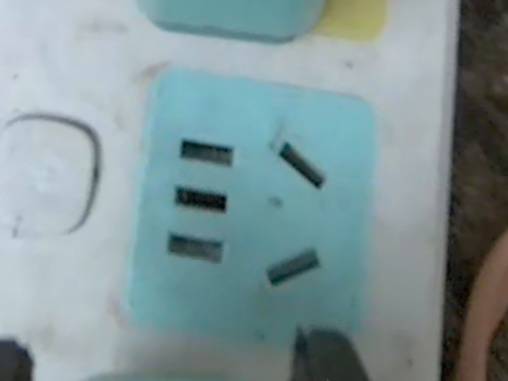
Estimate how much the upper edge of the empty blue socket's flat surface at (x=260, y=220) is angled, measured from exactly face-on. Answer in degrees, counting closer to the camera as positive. 3
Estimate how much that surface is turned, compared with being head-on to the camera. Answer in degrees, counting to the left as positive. -2
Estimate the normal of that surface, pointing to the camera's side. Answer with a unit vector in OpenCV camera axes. x=0.04, y=0.03, z=-1.00
